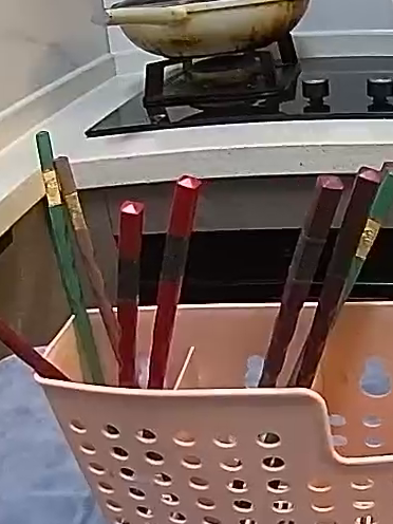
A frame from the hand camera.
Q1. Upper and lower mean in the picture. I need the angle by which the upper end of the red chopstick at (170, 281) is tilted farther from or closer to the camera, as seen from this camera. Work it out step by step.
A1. Ends: upper (190, 175); lower (155, 388)
Axis, lower to upper (right, down, forward): [0.15, -0.79, -0.60]
Result: 40° closer to the camera.

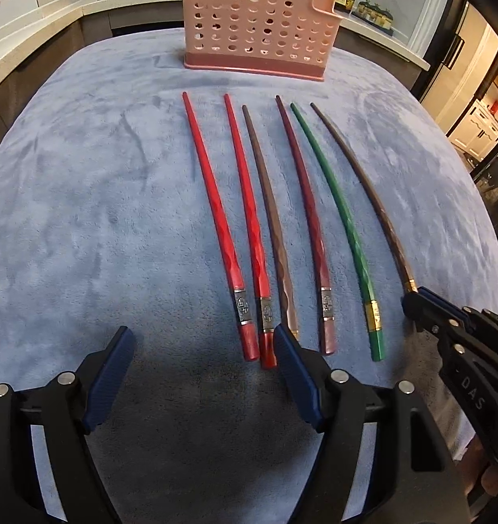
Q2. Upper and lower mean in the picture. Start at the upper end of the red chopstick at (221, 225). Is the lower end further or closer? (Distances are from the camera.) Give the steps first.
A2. Ends: lower (253, 360); upper (184, 92)
Axis, upper to lower (right, down, forward): [0.25, 0.92, -0.31]
Result: Closer.

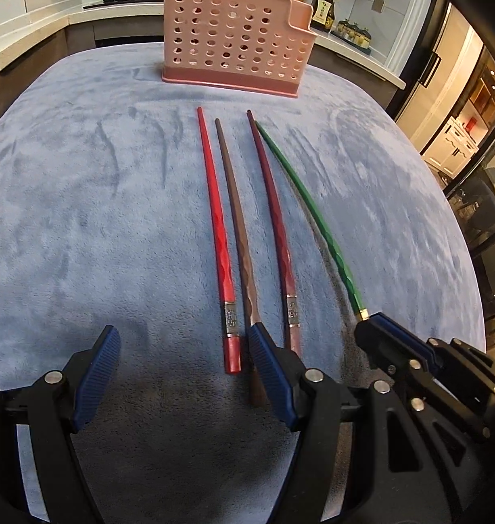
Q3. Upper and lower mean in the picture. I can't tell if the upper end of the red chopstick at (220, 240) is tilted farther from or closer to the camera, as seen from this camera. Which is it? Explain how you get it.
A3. Ends: upper (199, 107); lower (233, 374)
Axis, lower to upper (right, down, forward): [-0.15, -0.91, 0.40]
Result: Farther from the camera.

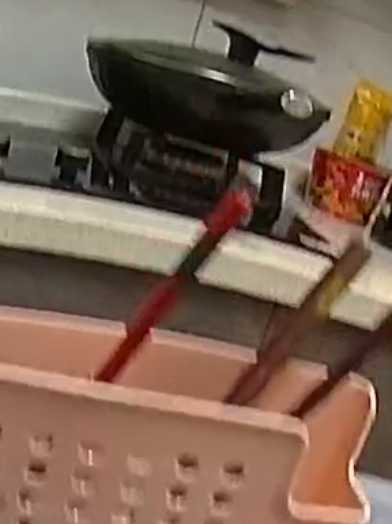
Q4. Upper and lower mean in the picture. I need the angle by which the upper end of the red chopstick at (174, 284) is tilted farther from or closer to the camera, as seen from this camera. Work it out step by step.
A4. Ends: upper (249, 188); lower (100, 382)
Axis, lower to upper (right, down, forward): [0.58, -0.78, -0.24]
Result: 16° closer to the camera.

